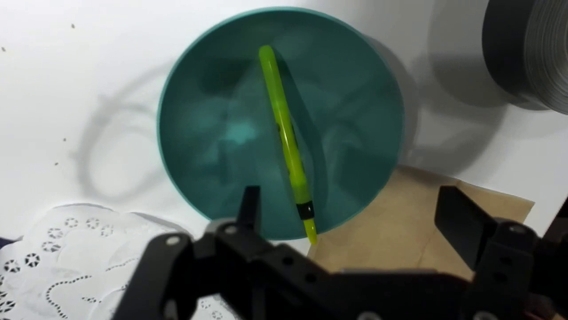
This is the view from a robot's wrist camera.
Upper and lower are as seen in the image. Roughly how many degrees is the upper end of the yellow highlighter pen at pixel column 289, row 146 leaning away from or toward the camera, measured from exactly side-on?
toward the camera by 7 degrees
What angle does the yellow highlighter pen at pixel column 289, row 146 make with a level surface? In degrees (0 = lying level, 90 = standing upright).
19 degrees
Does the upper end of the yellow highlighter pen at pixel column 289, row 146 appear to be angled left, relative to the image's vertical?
yes
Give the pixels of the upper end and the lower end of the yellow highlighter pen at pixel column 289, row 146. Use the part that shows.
column 264, row 45 and column 314, row 243
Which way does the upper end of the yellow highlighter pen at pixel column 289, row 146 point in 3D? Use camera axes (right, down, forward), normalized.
x=-0.24, y=-0.96, z=-0.15
